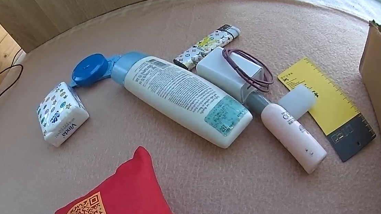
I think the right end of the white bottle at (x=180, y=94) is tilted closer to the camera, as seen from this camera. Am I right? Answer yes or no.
yes
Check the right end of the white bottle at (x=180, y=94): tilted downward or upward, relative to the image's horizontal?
downward
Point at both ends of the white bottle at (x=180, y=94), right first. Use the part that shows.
(x=241, y=135) and (x=115, y=61)
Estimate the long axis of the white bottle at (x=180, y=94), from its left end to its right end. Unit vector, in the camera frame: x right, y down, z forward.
x=0.74, y=0.47, z=-0.49
